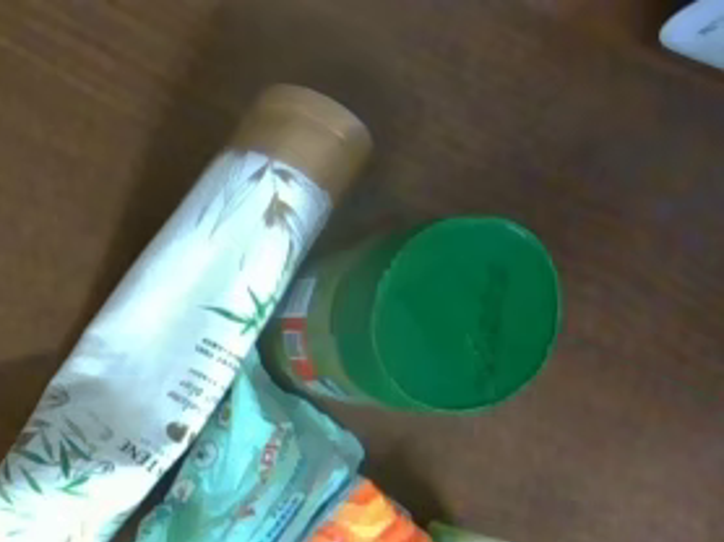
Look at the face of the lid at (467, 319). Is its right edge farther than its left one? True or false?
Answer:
True
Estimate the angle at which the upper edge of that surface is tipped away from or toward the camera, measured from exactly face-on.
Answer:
0°
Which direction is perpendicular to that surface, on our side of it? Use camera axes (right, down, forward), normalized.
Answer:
x=0.51, y=-0.05, z=-0.86
